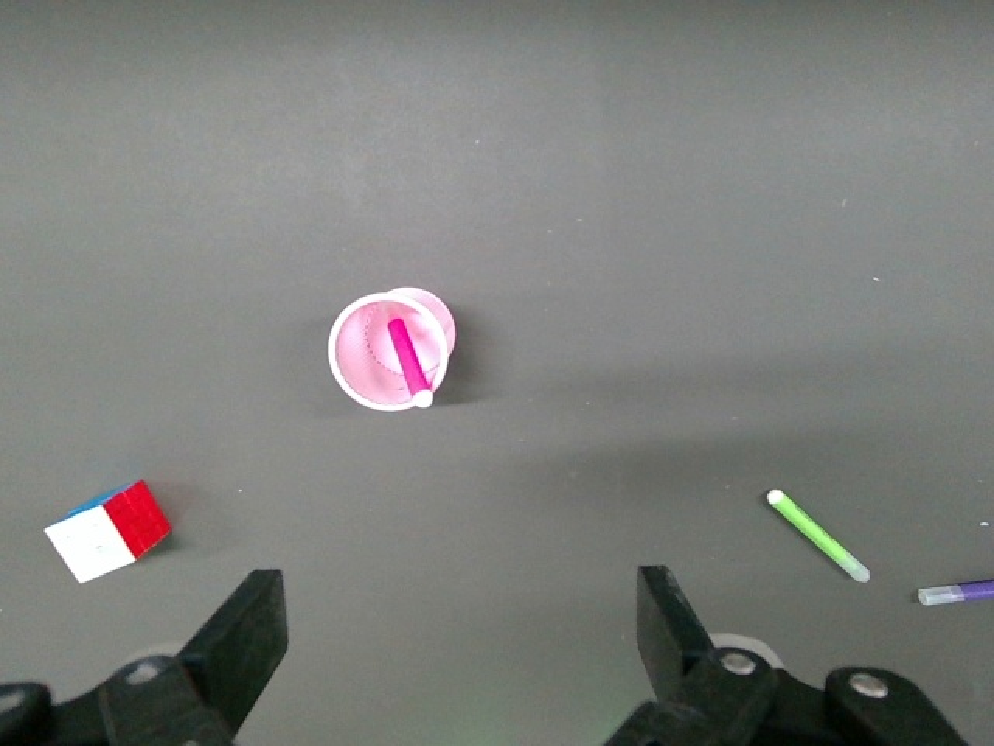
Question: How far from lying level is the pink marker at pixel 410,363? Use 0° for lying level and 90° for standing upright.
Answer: 48°.

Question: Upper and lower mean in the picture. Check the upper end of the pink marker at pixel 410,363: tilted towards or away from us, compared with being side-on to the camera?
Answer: Away.

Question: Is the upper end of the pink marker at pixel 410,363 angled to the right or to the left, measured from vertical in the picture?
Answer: Left.

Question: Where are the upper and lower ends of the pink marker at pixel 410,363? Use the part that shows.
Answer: 393,319 and 426,407

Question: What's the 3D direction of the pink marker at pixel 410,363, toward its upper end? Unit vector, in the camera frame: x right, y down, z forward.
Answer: [-0.35, -0.71, 0.61]

